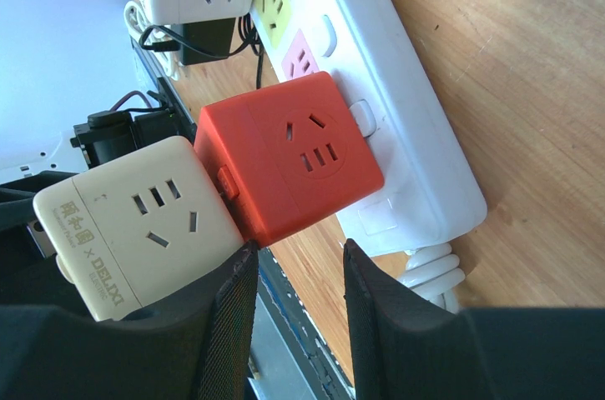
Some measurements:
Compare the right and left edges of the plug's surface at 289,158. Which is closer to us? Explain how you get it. Normal (right, down, forward): (0.28, -0.25, -0.93)
Result: Left
